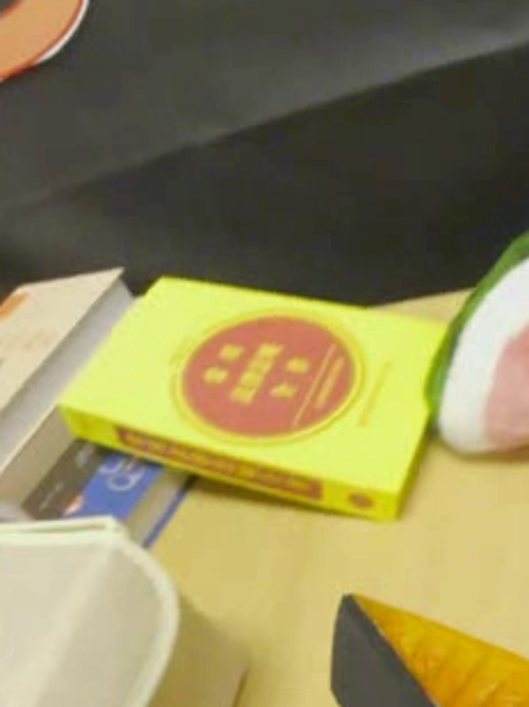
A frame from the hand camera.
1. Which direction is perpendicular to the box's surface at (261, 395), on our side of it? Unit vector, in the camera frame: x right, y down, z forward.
x=-0.14, y=-0.66, z=-0.74
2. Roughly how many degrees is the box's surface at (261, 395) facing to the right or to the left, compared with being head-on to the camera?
To the left by 10°.
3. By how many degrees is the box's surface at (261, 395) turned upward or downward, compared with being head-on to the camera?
Upward by 38°.
